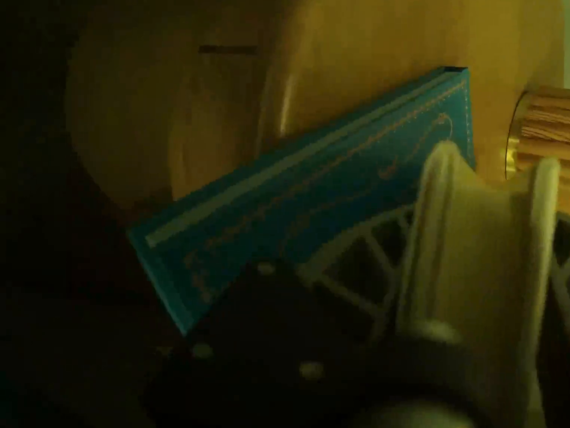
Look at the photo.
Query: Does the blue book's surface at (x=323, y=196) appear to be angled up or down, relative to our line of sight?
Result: Down.
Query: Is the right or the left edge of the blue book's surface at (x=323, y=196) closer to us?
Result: Left.
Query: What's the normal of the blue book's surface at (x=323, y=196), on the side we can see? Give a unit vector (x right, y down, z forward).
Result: [0.61, 0.23, -0.76]
